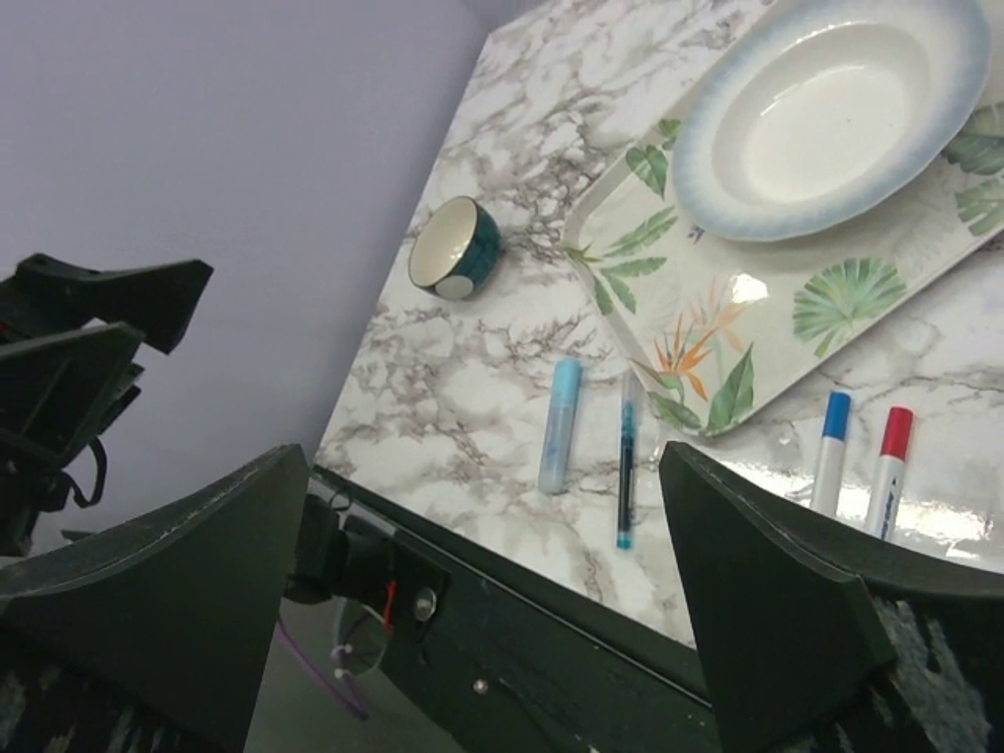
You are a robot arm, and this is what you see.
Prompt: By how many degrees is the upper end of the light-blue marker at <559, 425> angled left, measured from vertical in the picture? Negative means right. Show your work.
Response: Ends: upper <570, 358>; lower <549, 493>
Result: -9

